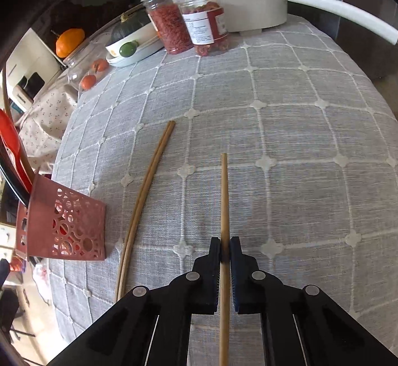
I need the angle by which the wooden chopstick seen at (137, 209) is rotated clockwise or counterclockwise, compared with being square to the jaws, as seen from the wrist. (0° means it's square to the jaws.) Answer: Clockwise by 17°.
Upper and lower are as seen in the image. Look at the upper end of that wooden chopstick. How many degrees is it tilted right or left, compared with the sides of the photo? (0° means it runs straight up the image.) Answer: Right by 17°.
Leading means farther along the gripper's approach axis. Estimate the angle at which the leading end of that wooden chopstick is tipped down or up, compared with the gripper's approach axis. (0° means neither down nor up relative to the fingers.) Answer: Up by 63°.
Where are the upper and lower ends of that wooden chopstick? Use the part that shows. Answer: (173, 120) and (118, 302)
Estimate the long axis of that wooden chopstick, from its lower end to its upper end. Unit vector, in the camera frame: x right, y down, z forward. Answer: [0.30, -0.92, 0.24]
